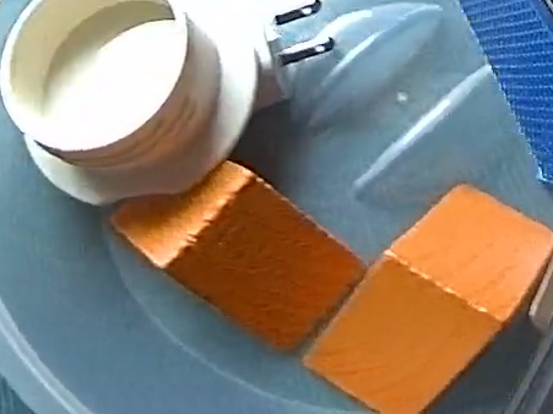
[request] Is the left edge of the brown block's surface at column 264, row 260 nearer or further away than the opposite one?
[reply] nearer
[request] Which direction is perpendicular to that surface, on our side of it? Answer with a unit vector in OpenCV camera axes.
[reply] (0.43, 0.24, -0.87)
